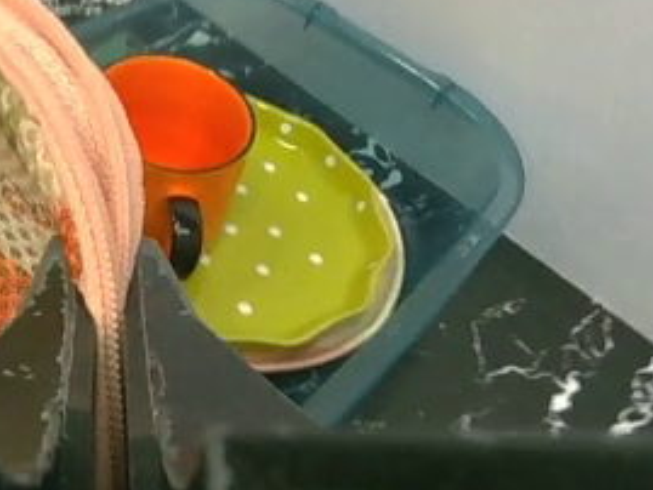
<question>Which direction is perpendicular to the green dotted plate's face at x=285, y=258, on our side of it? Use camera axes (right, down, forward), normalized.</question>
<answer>x=0.29, y=-0.65, z=-0.70</answer>
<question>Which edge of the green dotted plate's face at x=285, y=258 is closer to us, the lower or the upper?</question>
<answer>lower</answer>
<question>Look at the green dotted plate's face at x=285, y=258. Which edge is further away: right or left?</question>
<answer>right</answer>
